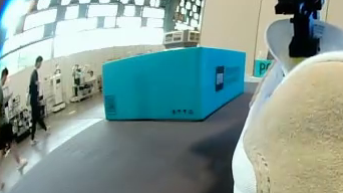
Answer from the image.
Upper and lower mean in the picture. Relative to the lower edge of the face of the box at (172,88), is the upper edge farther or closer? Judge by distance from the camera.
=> Closer
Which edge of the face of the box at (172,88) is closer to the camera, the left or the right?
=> Right
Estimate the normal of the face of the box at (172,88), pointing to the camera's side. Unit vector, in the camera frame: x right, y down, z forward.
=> (-0.52, 0.20, -0.83)
